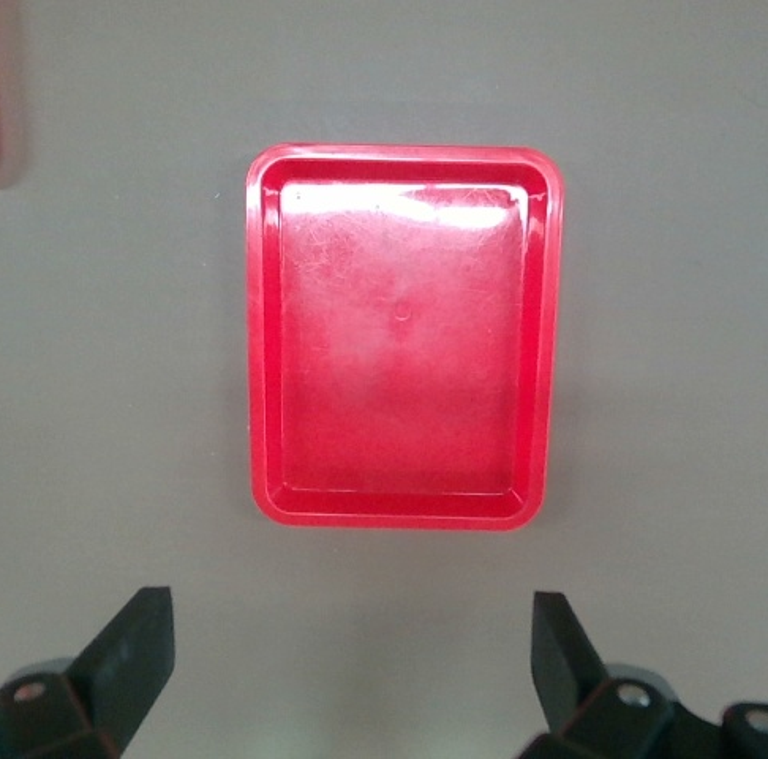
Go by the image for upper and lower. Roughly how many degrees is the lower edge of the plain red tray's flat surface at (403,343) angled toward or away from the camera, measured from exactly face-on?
7 degrees away

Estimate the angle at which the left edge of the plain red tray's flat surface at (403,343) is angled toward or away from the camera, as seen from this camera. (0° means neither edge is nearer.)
1 degree away

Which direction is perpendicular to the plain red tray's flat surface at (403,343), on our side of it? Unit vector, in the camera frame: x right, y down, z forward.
(-0.04, 0.18, -0.98)

